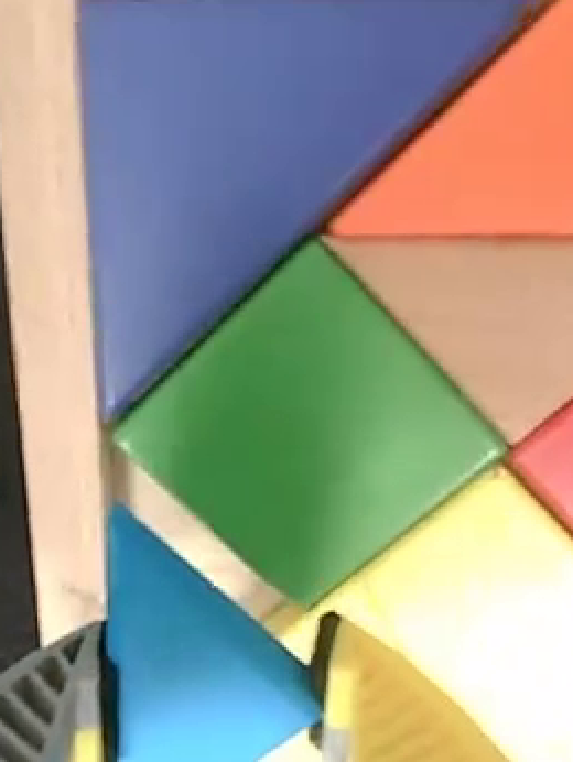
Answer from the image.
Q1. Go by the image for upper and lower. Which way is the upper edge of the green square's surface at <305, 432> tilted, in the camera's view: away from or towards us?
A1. Towards

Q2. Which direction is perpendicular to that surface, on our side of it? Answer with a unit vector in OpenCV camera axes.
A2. [-0.04, 0.30, -0.95]

